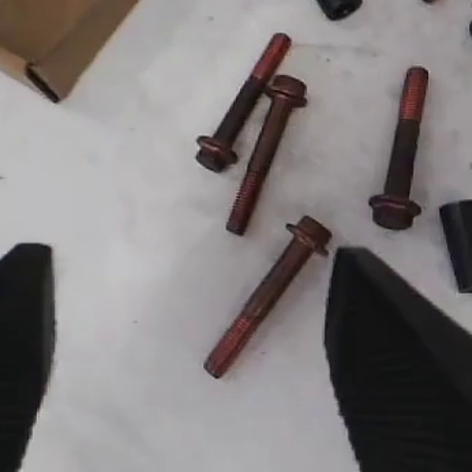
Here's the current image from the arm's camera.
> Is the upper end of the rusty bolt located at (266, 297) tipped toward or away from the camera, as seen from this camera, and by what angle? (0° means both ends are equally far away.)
0°
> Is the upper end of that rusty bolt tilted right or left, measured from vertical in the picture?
right
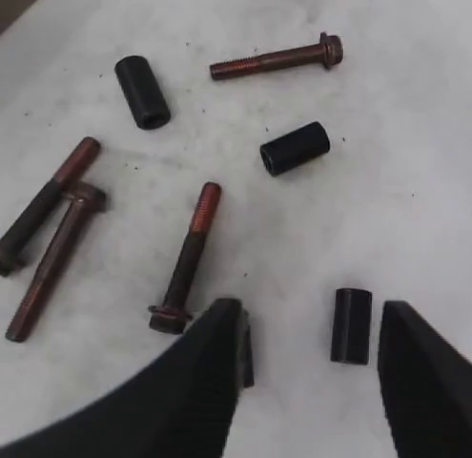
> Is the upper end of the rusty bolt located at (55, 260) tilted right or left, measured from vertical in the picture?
right
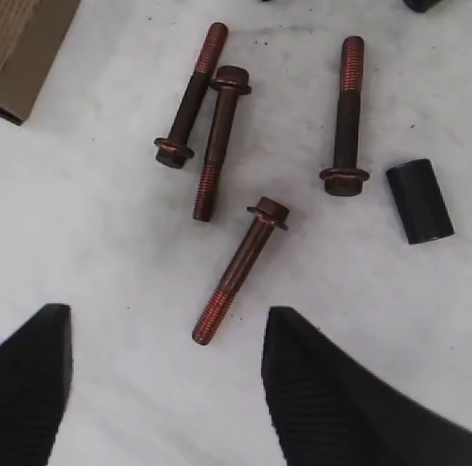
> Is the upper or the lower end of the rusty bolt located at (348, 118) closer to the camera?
the lower end
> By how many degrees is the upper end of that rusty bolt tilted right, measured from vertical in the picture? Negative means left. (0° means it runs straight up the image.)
5
